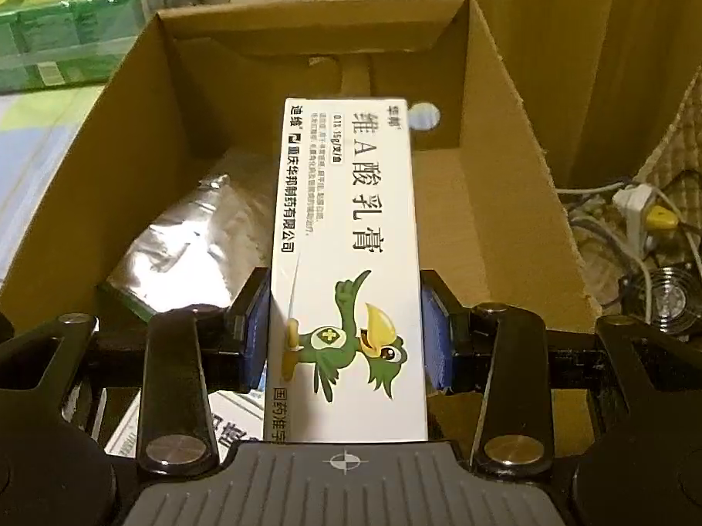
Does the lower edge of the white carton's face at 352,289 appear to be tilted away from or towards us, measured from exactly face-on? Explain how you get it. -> Normal (right, down, forward): x=-0.01, y=-0.42, z=-0.91
Result: Towards us
